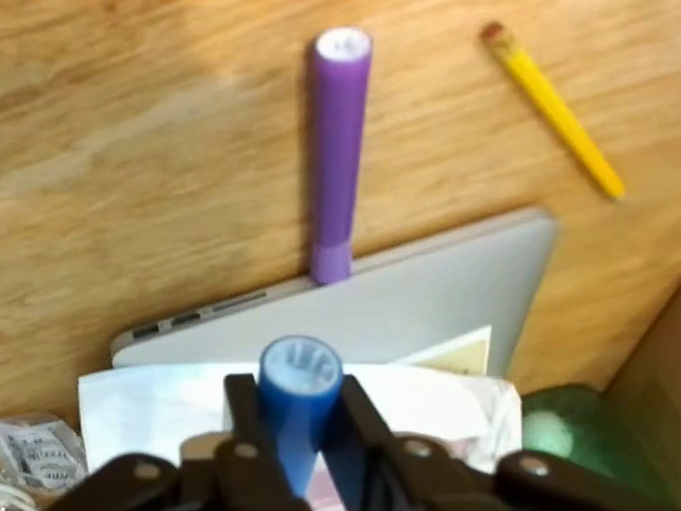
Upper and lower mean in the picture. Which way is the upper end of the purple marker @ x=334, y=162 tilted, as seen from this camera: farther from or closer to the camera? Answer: closer to the camera
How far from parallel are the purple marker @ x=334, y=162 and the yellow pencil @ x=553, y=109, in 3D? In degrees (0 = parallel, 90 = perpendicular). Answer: 38°
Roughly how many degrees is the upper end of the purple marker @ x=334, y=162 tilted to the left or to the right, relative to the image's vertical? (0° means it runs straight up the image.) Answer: to the right by 3°
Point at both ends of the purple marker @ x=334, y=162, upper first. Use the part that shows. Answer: x=340, y=27 and x=328, y=285
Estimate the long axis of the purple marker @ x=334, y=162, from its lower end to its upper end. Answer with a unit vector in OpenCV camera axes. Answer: (0.03, -0.62, -0.78)
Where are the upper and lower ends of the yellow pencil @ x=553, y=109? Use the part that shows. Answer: x=485, y=23 and x=622, y=197
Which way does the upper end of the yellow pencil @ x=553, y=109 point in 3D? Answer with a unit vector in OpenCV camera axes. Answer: (-0.56, -0.36, -0.75)
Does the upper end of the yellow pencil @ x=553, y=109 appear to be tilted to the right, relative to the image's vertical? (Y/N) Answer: N
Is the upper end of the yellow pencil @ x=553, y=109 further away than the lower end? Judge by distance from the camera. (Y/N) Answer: N
